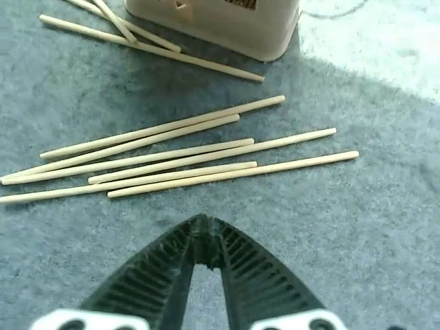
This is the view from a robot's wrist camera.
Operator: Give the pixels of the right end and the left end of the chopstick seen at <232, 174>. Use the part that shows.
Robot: <358, 154> and <107, 195>
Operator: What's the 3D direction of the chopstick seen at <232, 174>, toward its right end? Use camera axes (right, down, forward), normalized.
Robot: x=0.99, y=-0.16, z=0.01
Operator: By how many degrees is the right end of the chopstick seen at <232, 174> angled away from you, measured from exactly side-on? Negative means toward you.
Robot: 3
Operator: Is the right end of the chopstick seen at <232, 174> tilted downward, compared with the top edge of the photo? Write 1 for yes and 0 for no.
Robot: 0
